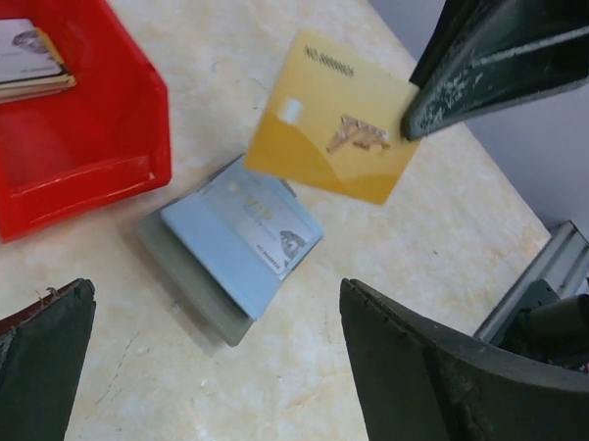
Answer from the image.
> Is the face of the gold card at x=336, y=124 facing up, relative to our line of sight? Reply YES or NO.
NO
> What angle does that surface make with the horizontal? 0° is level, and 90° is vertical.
57°
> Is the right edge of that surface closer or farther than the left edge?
farther
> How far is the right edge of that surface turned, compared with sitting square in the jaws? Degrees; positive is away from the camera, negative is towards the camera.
21
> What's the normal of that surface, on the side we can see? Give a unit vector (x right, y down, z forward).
x=0.50, y=0.48, z=-0.72
